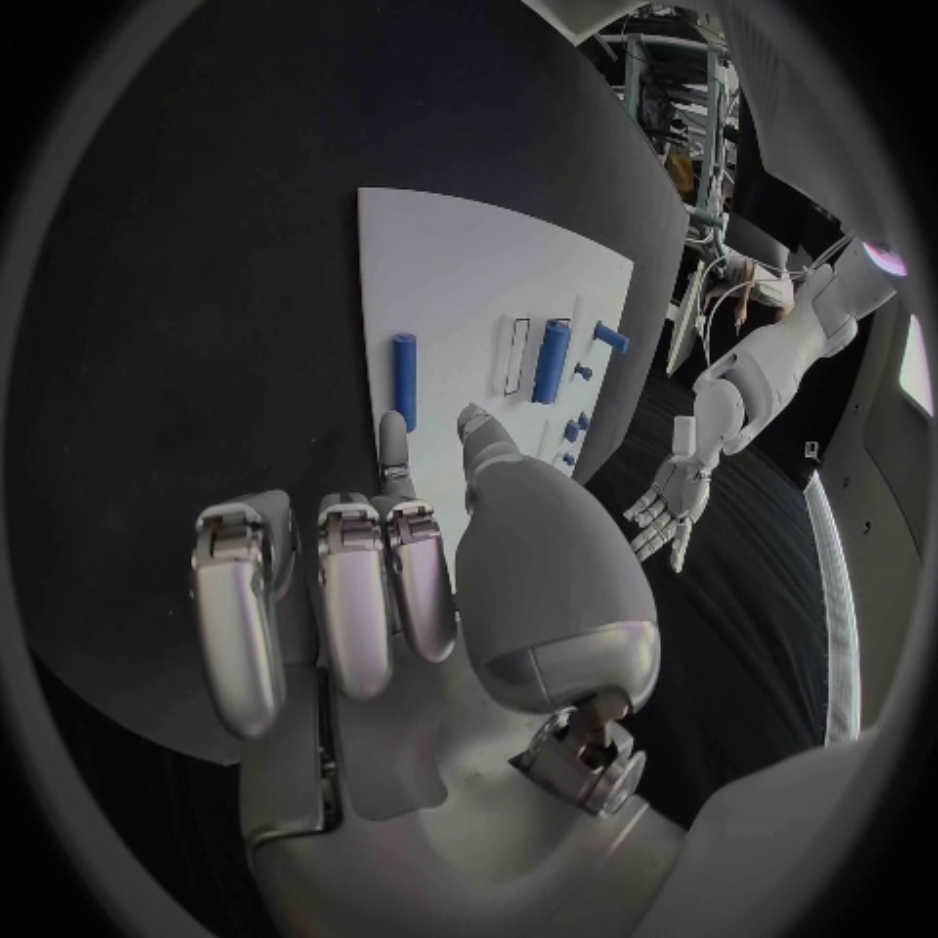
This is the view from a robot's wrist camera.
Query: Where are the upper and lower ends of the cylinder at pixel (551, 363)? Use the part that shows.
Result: (559, 322) and (541, 404)
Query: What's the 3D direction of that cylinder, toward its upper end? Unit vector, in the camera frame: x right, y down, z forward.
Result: (0.10, -0.74, -0.66)
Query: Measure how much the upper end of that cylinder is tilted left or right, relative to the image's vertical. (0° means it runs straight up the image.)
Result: right by 13°
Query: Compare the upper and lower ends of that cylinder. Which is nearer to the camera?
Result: upper
